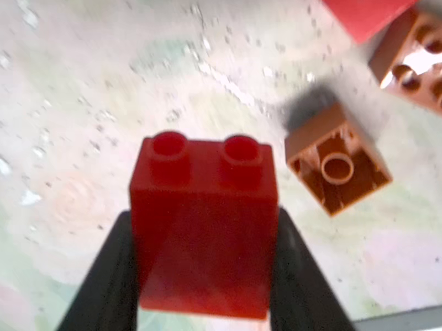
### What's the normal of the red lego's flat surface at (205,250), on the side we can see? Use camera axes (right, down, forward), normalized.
x=-0.02, y=0.61, z=-0.79

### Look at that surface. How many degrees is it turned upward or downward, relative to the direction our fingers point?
Up by 10 degrees

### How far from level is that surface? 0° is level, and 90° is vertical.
7 degrees

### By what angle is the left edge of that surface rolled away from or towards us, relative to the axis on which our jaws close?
Away by 5 degrees

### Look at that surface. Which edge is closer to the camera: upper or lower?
Upper

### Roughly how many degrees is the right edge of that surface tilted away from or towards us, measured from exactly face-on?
Towards by 5 degrees

